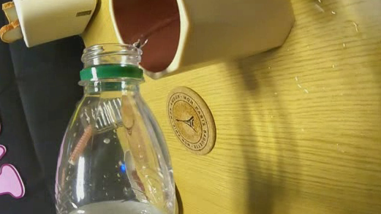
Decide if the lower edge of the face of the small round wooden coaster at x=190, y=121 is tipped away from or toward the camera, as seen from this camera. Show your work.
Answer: Normal (right, down, forward): x=-0.75, y=0.19, z=-0.63
Result: Away.
